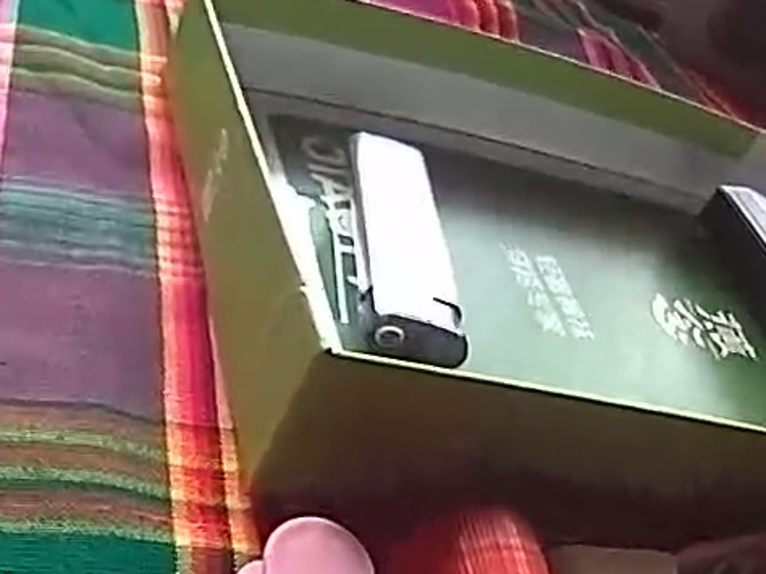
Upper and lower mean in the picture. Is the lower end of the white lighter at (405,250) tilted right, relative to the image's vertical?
yes

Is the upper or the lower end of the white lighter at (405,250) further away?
upper

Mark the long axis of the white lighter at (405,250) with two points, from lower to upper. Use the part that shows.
(424,372) and (383,128)

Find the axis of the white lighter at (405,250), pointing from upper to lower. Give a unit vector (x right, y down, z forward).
x=0.08, y=0.64, z=-0.77

